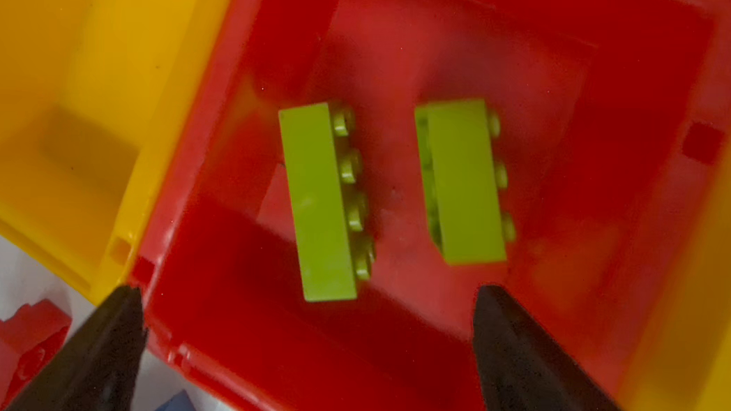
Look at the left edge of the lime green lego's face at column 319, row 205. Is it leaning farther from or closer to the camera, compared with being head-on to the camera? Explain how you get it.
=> Normal (right, down, forward): x=-0.14, y=0.24, z=-0.96
Result: farther
